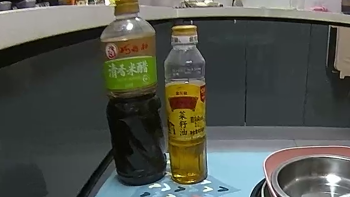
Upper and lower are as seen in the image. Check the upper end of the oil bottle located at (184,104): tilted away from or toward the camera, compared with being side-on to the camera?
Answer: Toward the camera.
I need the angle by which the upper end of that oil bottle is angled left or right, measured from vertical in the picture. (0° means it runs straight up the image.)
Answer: 3° left.
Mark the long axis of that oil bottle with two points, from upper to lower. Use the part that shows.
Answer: (182,25) and (190,183)
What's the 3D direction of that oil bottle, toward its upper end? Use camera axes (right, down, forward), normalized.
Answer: [-0.07, -0.98, -0.20]
